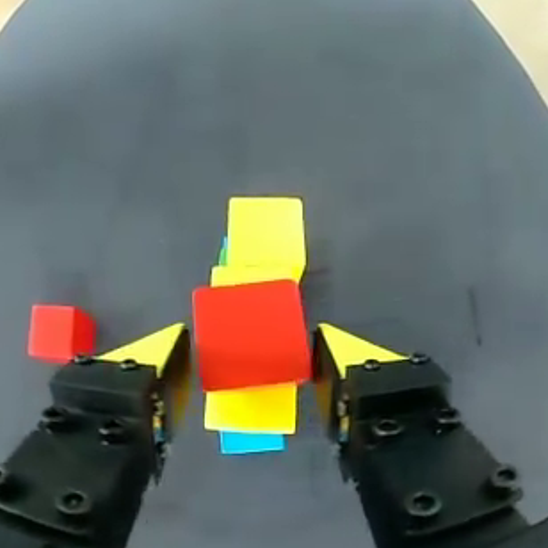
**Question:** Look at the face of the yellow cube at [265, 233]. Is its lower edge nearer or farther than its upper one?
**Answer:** nearer

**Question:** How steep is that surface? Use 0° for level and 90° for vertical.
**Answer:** 3 degrees

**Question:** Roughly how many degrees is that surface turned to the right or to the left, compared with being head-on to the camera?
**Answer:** left by 2 degrees

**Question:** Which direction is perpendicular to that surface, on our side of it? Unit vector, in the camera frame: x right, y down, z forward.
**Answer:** (-0.01, -0.35, -0.94)

